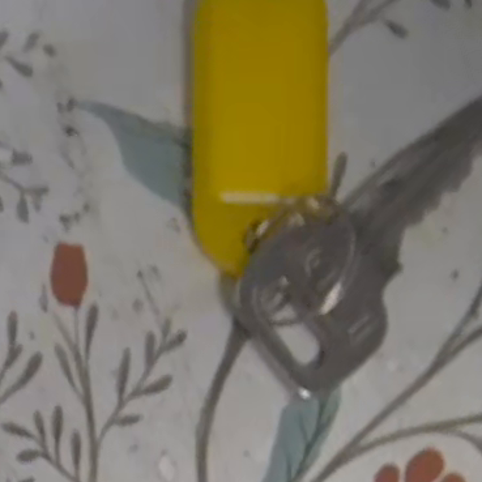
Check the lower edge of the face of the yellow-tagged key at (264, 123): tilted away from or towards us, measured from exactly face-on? towards
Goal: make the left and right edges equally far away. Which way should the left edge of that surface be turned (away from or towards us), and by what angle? turn it away from us by 22°
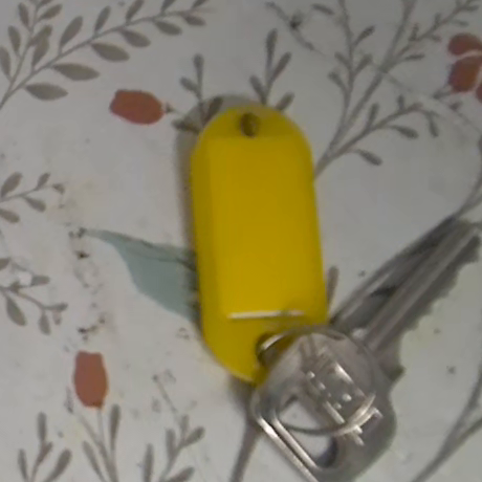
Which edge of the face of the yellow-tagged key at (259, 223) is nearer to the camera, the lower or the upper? lower
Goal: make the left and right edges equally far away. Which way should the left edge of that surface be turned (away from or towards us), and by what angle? turn it away from us by 35°
